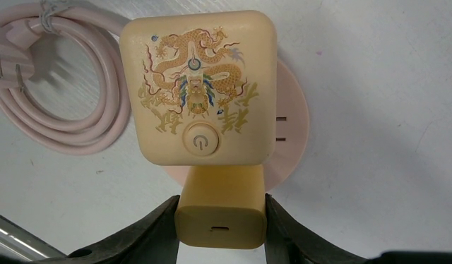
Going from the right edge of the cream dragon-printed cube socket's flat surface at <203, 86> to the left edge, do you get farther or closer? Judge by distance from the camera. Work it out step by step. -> Normal (right, down, forward): x=-0.13, y=0.31, z=-0.94
Result: farther
